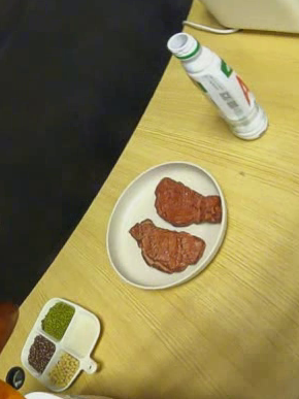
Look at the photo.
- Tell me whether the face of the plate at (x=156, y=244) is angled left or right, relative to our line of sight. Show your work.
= Normal (right, down, forward): x=-0.55, y=-0.38, z=-0.75
Result: left
